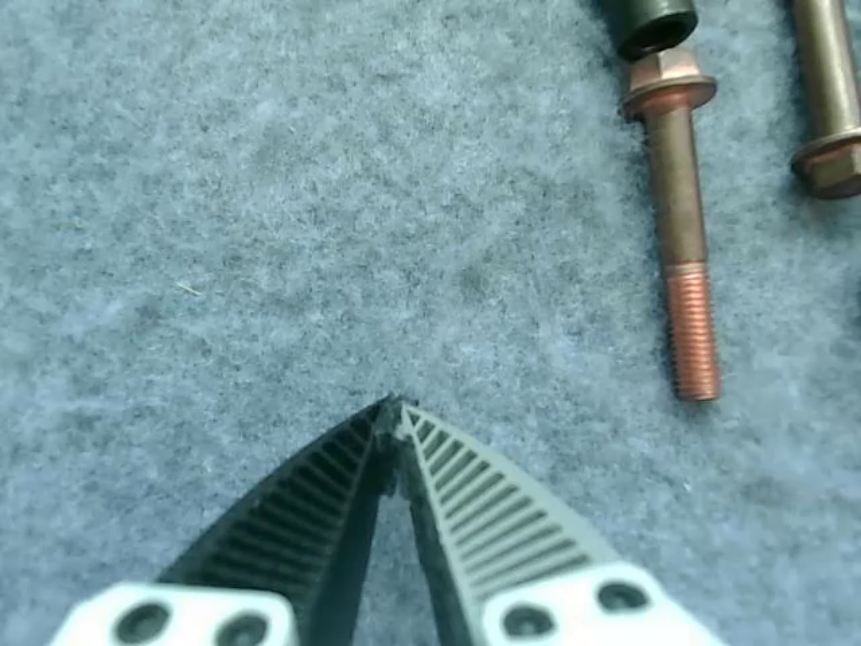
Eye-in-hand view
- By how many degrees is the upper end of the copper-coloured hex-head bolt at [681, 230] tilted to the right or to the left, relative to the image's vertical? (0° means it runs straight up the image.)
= left by 6 deg
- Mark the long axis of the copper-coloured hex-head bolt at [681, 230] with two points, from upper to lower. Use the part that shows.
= [661, 51] and [700, 399]
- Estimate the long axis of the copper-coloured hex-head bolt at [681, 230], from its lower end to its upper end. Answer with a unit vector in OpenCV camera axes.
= (-0.10, -0.99, 0.02)
